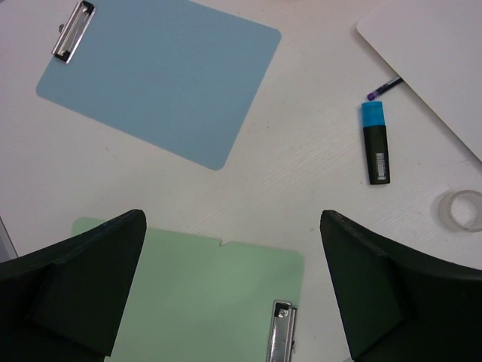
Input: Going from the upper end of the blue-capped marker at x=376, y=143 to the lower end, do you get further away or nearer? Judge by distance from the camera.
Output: nearer
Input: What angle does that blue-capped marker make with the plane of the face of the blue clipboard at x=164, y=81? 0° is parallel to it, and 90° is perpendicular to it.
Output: 2°
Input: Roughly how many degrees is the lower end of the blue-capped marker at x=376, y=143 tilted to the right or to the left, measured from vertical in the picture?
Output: 6° to the right
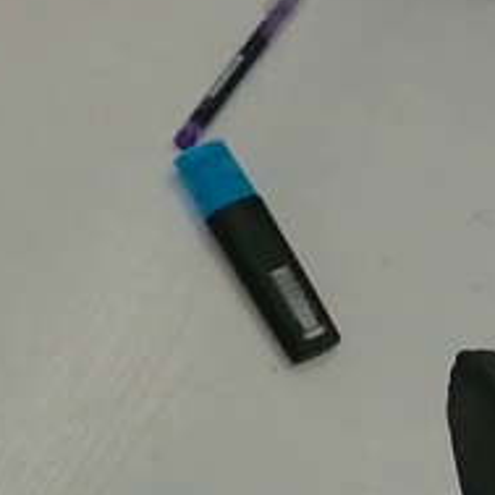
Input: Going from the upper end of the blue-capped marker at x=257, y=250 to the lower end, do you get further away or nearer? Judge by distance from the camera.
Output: nearer
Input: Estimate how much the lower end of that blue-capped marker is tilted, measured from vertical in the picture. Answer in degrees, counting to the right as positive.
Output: 30
